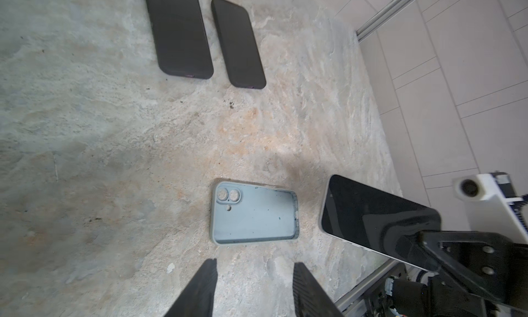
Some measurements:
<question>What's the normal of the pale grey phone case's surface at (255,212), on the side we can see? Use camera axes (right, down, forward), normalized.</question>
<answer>x=0.60, y=-0.28, z=-0.75</answer>
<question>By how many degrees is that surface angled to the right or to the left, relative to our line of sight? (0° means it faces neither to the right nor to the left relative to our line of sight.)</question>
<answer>Right by 34°.</answer>
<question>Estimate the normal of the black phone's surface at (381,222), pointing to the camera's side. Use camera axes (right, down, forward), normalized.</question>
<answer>x=0.10, y=-0.23, z=-0.97</answer>
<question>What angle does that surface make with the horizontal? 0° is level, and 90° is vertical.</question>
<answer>31°.</answer>
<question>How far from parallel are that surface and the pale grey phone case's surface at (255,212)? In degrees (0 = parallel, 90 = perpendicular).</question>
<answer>32°.</answer>
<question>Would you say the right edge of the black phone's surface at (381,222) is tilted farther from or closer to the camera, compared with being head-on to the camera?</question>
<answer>Farther.</answer>
